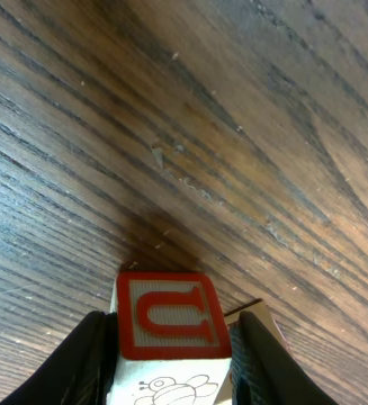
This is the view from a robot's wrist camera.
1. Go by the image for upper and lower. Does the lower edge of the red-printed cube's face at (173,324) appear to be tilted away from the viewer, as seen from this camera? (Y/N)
N
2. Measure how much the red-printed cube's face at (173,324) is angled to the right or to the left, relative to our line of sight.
right by 14°
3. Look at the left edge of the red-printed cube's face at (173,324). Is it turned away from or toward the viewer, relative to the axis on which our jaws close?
toward
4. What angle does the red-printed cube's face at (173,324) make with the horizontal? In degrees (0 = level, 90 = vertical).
88°
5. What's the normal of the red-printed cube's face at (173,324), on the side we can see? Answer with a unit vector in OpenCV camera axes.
(0.21, -0.80, -0.56)
